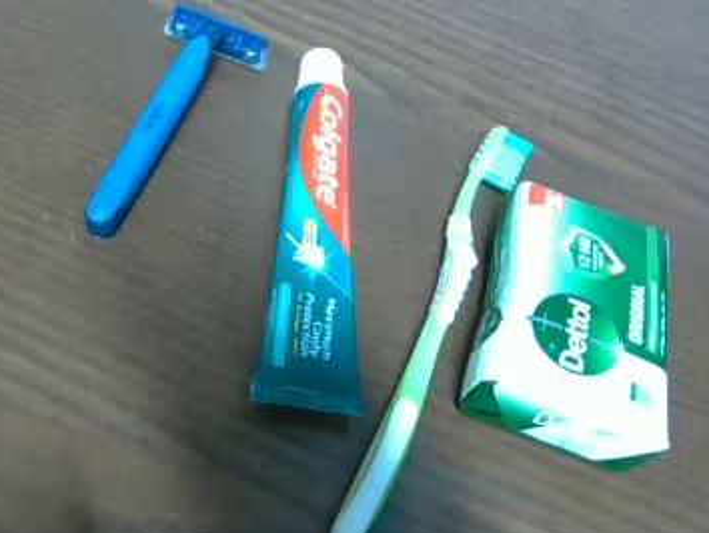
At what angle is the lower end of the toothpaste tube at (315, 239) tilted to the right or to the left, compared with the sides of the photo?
2 deg to the left

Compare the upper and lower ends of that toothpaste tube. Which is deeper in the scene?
the upper end

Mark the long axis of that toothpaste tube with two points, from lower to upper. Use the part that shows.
(310, 412) and (321, 48)

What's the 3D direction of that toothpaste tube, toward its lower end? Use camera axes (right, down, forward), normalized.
[0.00, 0.87, -0.50]

